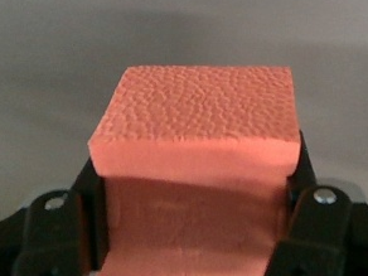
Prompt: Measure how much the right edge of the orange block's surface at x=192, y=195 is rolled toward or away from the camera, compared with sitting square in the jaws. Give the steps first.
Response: Normal (right, down, forward): x=-0.10, y=0.52, z=-0.85
Line between the fingertips: x=1.00, y=0.00, z=-0.10
Result: 1 deg toward

